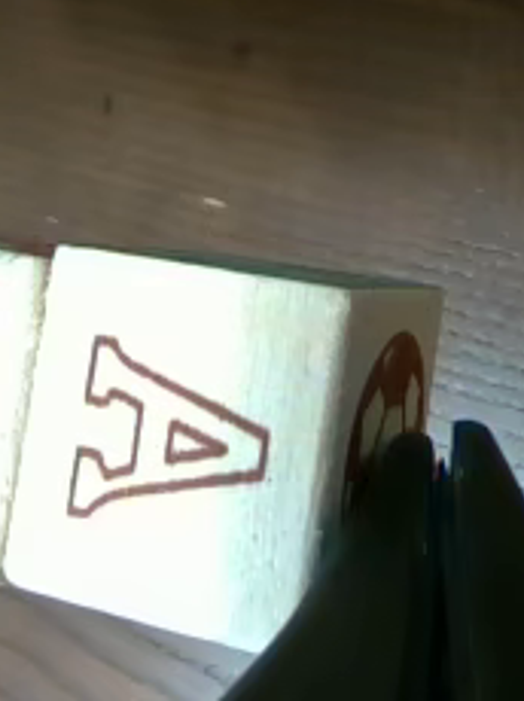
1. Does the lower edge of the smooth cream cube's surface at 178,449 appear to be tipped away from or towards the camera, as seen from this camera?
away from the camera
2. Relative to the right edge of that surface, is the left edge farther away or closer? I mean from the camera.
farther away
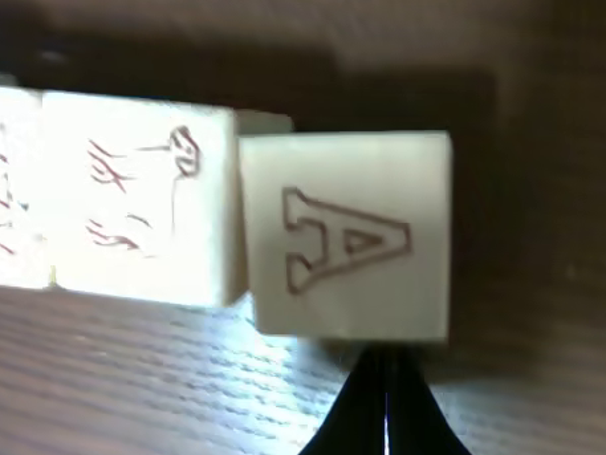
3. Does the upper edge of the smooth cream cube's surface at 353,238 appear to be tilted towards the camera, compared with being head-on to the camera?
yes
